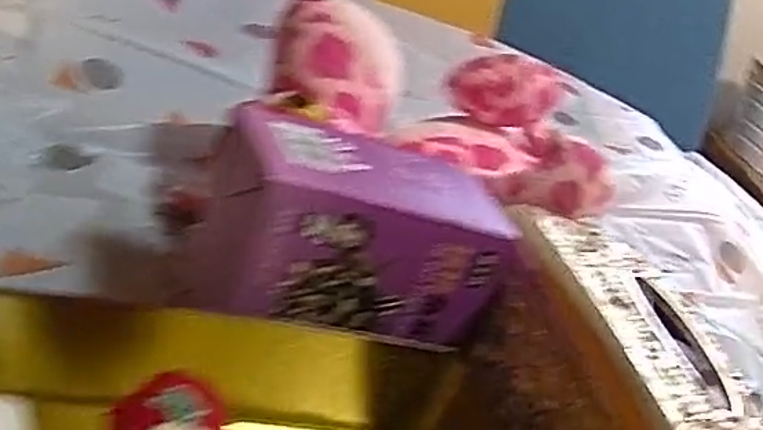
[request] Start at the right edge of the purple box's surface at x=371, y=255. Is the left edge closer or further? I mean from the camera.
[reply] closer
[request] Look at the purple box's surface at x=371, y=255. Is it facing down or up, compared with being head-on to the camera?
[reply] down
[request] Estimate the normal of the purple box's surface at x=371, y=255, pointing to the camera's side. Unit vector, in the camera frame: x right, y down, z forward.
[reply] x=0.35, y=0.49, z=-0.80
